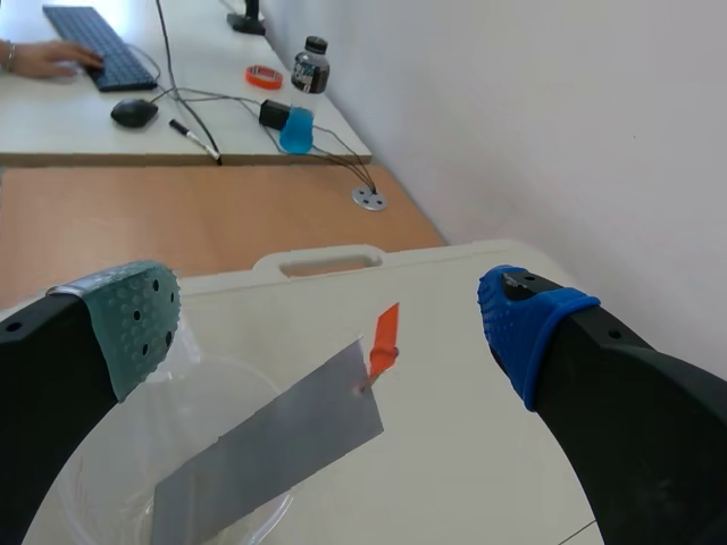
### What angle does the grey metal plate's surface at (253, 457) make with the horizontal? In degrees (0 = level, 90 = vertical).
58°

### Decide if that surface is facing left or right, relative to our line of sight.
left

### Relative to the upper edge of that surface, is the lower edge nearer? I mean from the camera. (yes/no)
yes

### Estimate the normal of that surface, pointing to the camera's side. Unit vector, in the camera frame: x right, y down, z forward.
[-0.66, -0.45, -0.61]

